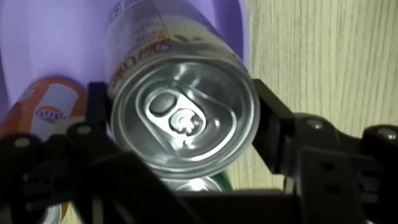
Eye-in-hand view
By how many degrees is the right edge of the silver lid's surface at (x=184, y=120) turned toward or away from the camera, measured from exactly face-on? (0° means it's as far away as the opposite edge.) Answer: 6° away from the camera
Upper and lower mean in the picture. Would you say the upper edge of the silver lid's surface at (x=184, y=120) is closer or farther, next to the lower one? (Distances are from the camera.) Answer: closer
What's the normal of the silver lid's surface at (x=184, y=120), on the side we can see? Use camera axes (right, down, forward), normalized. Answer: (0.13, 0.37, -0.92)
